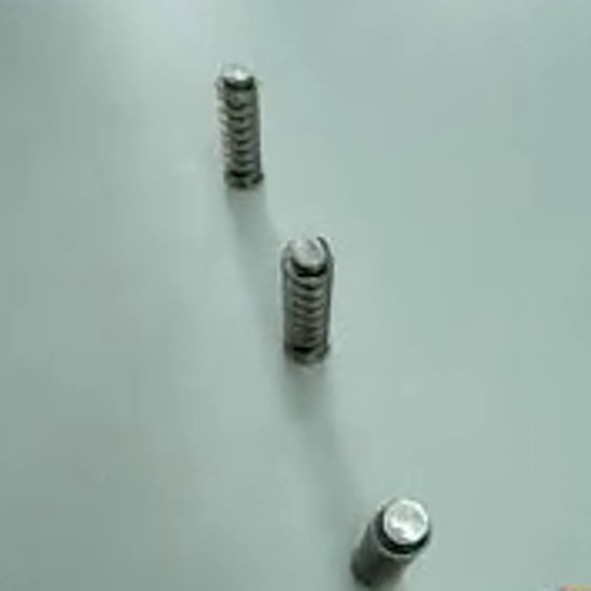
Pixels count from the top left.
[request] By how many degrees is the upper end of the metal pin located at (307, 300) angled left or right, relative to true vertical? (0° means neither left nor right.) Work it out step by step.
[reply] Ends: upper (306, 238); lower (307, 362)
Axis, lower to upper (right, down, forward): (-0.02, -0.62, -0.79)
Up: (0.01, -0.53, -0.85)
Result: Left by 2°.
